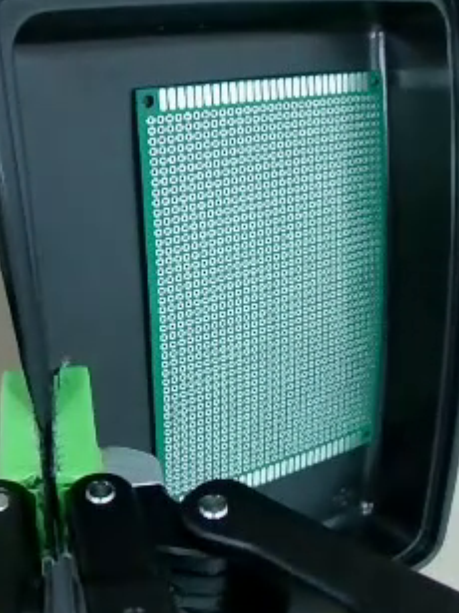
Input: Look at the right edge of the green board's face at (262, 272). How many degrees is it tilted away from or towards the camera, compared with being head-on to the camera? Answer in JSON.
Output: {"direction": "away", "degrees": 32}
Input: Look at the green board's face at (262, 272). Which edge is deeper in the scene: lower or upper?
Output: Lower
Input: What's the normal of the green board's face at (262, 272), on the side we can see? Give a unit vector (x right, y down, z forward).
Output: (0.48, 0.27, -0.84)
